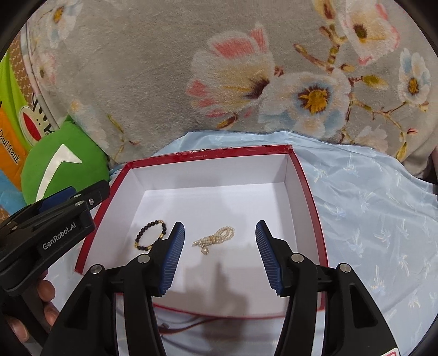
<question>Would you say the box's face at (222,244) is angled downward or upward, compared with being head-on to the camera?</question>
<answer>upward</answer>
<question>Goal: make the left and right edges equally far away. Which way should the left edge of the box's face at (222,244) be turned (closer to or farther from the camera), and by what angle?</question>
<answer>turn it 10 degrees closer to the camera</answer>
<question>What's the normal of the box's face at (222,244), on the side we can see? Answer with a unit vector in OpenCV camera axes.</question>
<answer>[-0.17, -0.70, -0.69]</answer>
